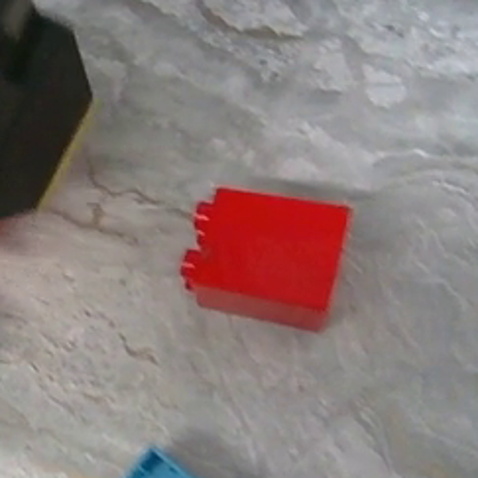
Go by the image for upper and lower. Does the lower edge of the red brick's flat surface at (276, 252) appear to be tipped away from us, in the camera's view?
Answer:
no
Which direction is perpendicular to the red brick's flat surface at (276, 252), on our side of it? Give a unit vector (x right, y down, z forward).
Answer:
[-0.02, -0.30, -0.95]
